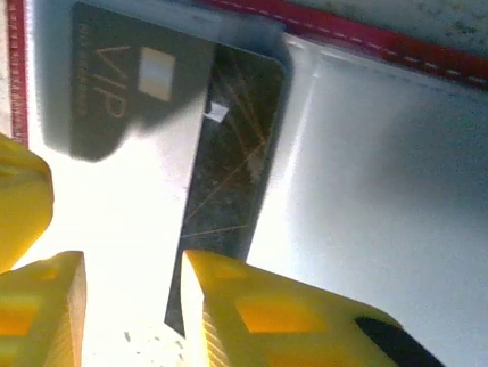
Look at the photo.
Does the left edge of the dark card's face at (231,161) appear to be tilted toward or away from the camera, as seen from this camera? away
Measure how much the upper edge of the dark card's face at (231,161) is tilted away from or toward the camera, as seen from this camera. toward by 29 degrees
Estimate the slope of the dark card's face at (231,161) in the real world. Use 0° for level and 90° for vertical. 5 degrees
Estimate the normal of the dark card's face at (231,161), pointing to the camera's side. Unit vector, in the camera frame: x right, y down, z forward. x=-0.38, y=0.48, z=-0.79
